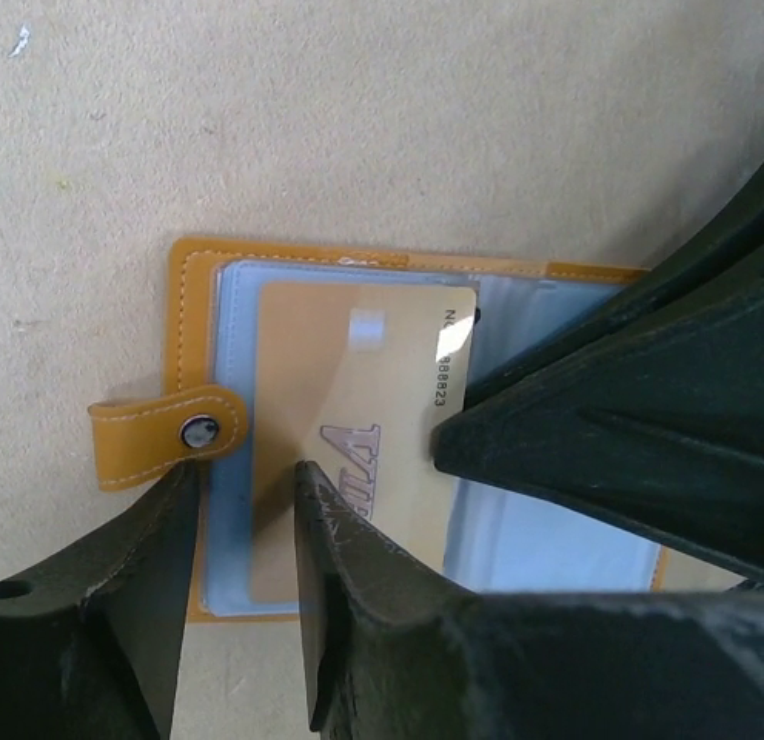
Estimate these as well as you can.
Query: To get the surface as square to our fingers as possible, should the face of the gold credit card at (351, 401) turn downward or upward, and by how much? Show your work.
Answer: Normal (right, down, forward): (0.31, 0.25, -0.92)
Fingers: (-0.12, -0.73, 0.67)
Result: Turn it 33 deg downward
